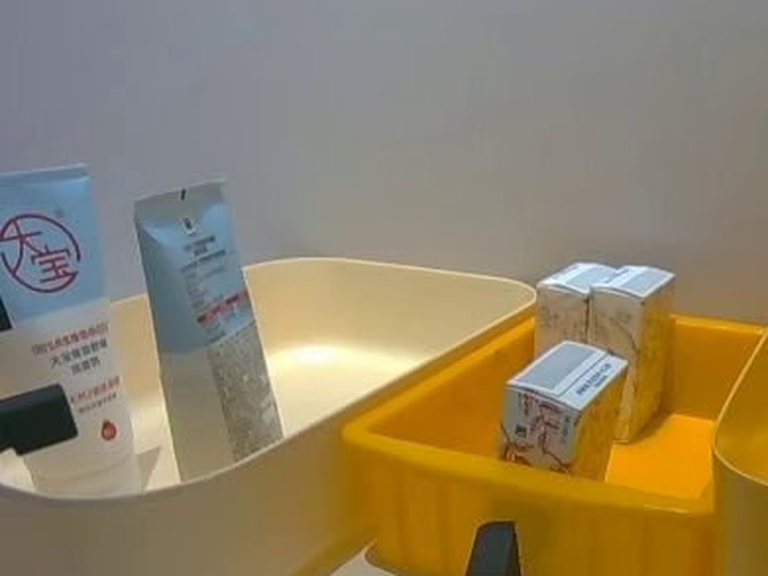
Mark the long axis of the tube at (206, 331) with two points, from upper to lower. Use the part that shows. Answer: (175, 185) and (237, 470)
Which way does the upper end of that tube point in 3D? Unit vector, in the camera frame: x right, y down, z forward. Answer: [-0.14, -0.99, -0.06]
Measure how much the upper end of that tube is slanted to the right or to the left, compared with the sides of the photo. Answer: left by 12°
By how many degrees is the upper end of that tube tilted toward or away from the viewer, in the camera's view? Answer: toward by 5°
